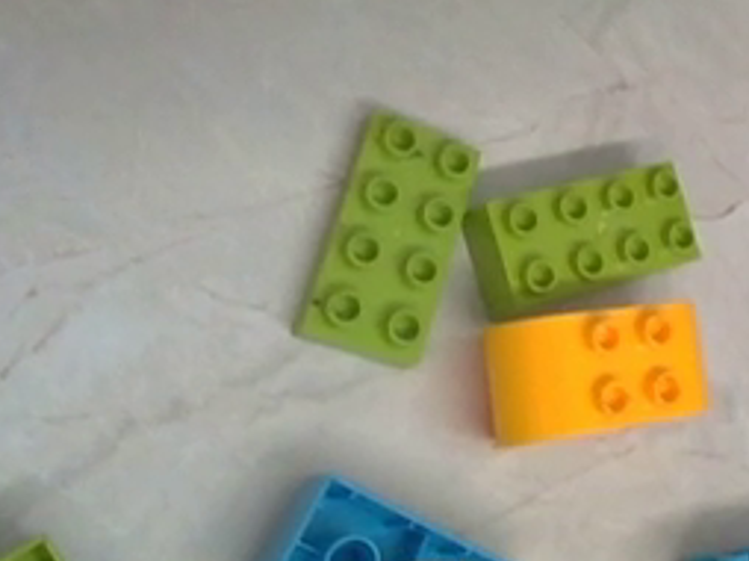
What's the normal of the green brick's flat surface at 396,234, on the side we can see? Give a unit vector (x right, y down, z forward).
[0.30, -0.16, -0.94]
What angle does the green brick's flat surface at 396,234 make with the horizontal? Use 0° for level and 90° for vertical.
1 deg
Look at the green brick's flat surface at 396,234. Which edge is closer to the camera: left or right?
The left edge
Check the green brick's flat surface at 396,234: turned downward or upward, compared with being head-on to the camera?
Upward
